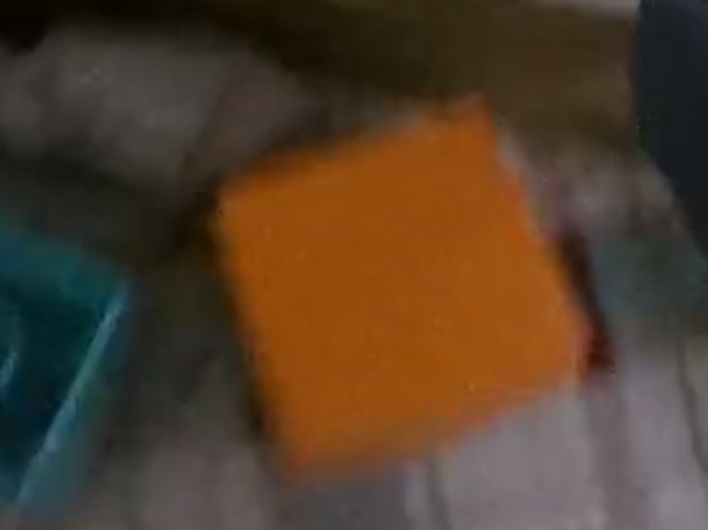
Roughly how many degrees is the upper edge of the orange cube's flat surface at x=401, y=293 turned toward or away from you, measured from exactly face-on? 14 deg away
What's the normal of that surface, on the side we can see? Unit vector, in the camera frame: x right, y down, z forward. x=0.08, y=-0.26, z=-0.96
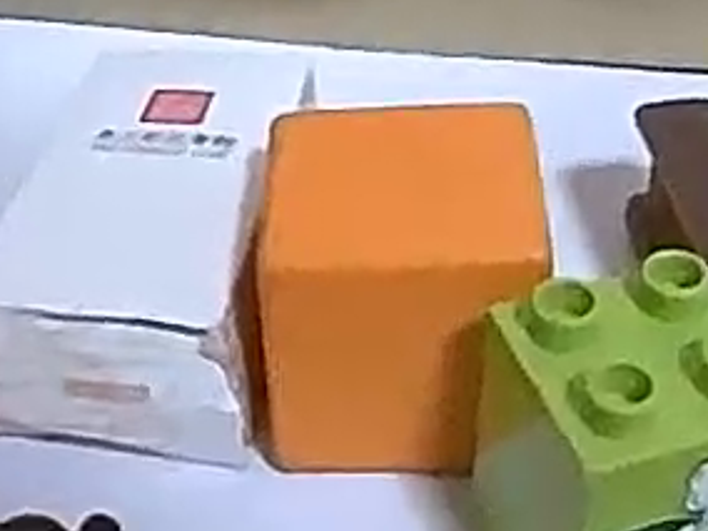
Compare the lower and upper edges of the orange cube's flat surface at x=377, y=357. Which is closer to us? Upper
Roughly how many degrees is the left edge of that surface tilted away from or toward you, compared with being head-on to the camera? 0 deg
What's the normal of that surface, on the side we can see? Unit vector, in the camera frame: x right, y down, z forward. x=-0.01, y=0.54, z=-0.84
